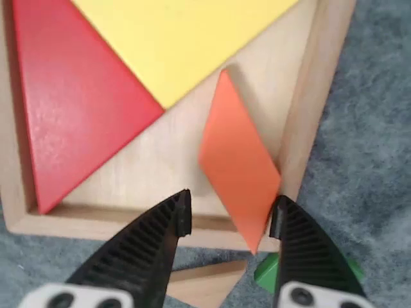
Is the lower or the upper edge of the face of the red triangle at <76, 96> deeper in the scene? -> Lower.
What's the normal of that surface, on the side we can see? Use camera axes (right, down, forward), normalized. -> x=-0.05, y=0.37, z=-0.93
